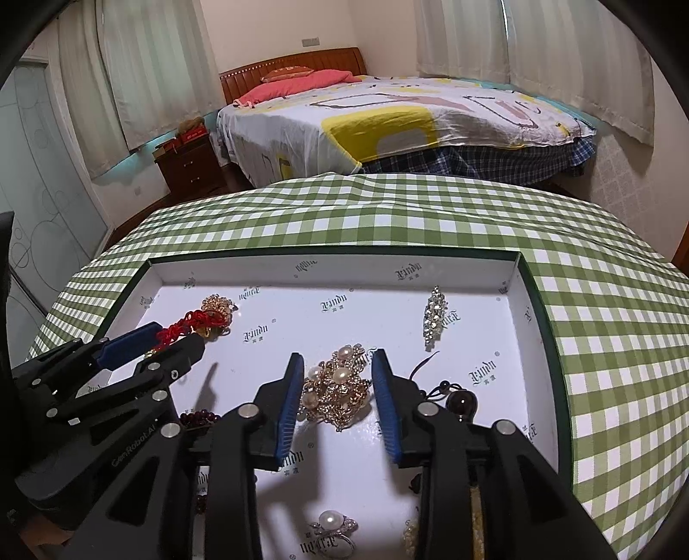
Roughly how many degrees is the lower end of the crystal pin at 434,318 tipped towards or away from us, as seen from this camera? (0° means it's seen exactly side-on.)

towards by 31°

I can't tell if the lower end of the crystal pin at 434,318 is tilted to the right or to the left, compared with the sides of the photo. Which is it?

left

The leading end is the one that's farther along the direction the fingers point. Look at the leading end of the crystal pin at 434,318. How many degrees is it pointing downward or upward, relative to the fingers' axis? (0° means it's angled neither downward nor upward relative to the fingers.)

up by 44°

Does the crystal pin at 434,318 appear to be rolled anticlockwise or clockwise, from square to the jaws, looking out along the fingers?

clockwise

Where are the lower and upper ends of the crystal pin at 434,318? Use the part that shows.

428,351 and 438,286

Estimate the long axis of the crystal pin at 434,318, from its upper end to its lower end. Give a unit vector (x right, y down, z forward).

[-0.30, 0.78, -0.55]

